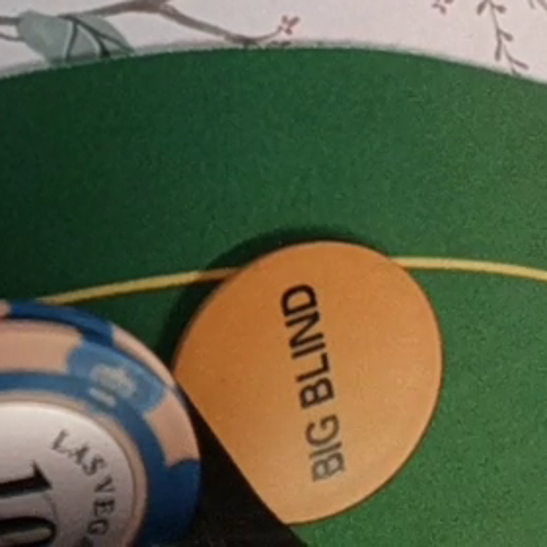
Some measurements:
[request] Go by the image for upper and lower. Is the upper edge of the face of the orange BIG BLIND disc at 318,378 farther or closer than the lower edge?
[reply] Closer.
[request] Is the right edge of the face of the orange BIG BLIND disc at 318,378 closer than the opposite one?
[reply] No.
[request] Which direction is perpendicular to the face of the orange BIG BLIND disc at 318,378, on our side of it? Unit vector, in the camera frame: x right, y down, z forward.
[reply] x=0.32, y=0.10, z=-0.94
